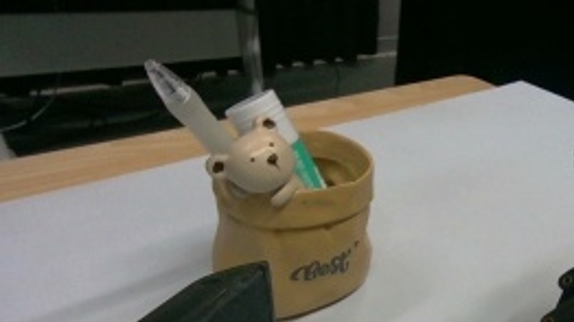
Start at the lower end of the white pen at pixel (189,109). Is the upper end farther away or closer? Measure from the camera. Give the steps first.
Ends: upper (146,61); lower (227,151)
Axis, lower to upper (right, down, forward): x=-0.39, y=-0.56, z=-0.73
Result: closer
